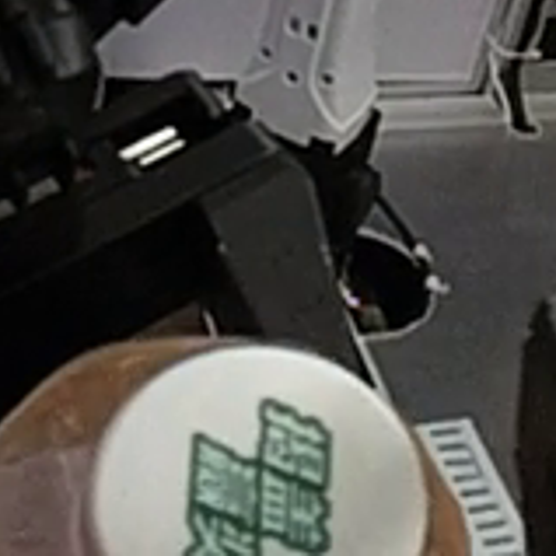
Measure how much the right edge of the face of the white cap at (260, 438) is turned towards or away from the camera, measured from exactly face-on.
19 degrees away
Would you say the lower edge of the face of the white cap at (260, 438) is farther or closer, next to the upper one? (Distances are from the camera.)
closer
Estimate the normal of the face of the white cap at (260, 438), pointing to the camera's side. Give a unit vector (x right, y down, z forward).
(0.30, -0.53, -0.80)
